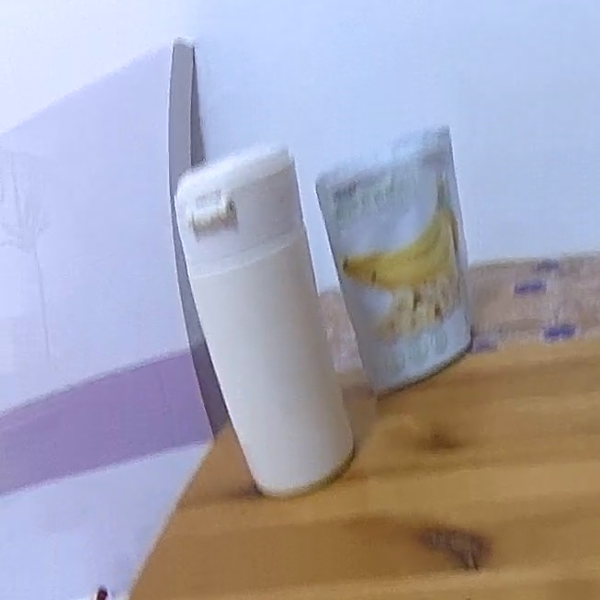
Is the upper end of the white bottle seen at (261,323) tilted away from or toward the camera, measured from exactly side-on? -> Toward.
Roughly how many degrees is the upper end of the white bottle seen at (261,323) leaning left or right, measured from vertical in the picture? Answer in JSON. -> {"direction": "left", "degrees": 14}
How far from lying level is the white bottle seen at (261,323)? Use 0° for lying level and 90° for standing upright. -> 88°.
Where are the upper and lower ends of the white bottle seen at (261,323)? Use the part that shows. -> (227,156) and (312,488)
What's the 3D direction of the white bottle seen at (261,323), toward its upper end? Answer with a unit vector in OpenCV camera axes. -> (-0.26, -0.91, -0.32)
